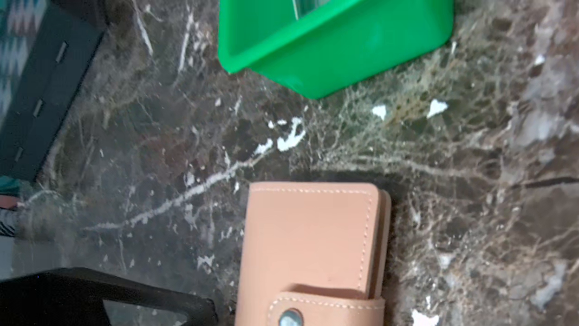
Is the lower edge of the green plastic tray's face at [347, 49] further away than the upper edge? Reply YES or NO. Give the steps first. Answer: Normal (right, down, forward): [0.07, 0.97, -0.25]
Result: YES
